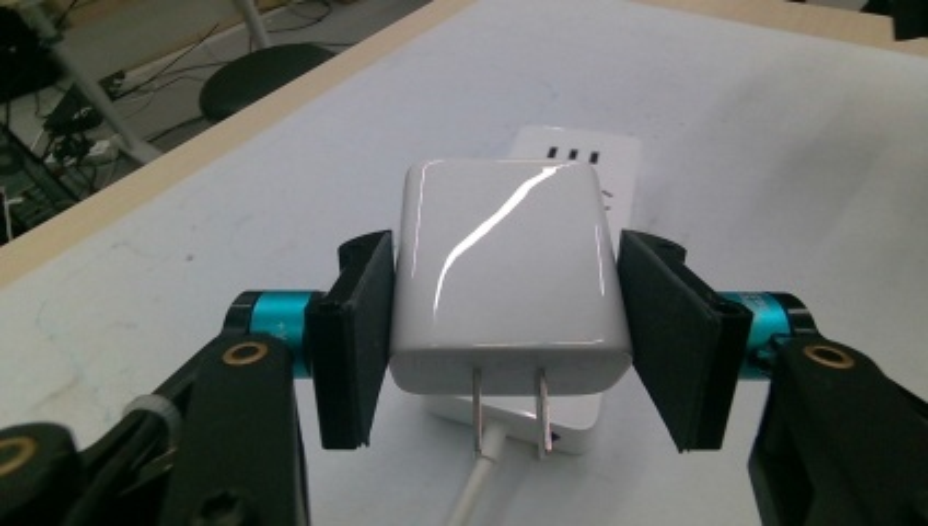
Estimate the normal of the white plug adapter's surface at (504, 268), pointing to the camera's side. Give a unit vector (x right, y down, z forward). x=-0.02, y=-0.57, z=-0.82
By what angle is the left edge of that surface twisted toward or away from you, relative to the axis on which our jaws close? 1 degree away
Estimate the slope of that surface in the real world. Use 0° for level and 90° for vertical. 8 degrees
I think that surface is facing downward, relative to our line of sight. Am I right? No
